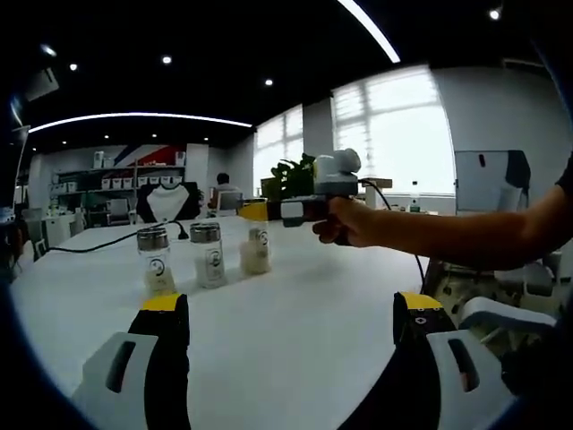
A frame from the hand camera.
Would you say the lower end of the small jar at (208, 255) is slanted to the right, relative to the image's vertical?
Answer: Yep
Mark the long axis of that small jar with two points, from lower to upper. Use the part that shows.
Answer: (213, 288) and (204, 222)
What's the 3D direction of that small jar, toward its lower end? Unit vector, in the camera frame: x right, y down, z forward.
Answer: [0.07, 1.00, 0.05]
